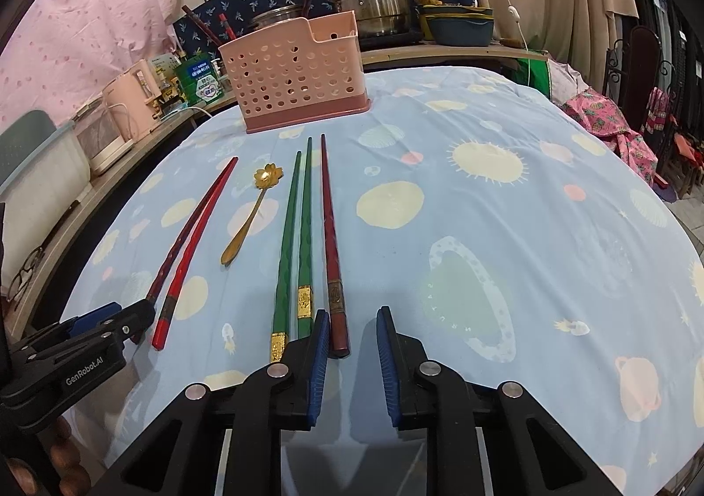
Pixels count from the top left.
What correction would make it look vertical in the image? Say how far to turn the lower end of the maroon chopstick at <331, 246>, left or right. turn it left by 5 degrees
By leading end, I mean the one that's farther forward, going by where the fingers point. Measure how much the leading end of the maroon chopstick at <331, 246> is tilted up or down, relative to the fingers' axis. up by 31 degrees
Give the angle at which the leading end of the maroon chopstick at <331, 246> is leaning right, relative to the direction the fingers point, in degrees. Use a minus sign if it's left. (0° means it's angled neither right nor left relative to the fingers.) -8
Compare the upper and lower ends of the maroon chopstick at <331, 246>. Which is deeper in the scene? the upper end
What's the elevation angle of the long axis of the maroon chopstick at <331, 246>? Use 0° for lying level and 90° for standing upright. 1 degree
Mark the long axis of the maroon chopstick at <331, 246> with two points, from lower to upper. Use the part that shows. <341, 358> and <322, 134>
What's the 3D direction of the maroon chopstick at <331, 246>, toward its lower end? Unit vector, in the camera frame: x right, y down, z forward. [0.11, 0.71, -0.70]
